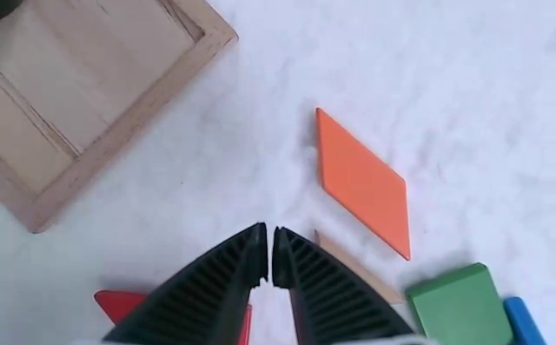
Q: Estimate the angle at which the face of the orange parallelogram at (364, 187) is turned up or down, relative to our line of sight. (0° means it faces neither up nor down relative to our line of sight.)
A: Up by 2°
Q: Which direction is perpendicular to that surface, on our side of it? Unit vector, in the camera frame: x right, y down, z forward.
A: (0.05, -0.07, -1.00)
